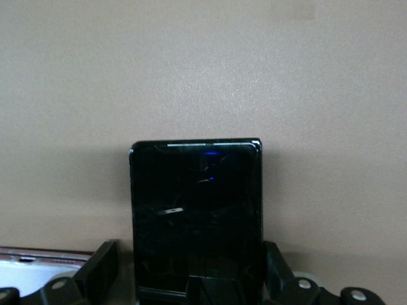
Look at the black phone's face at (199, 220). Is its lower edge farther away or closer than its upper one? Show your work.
Normal (right, down, forward): (-0.10, 0.08, -0.99)
Result: Farther away.
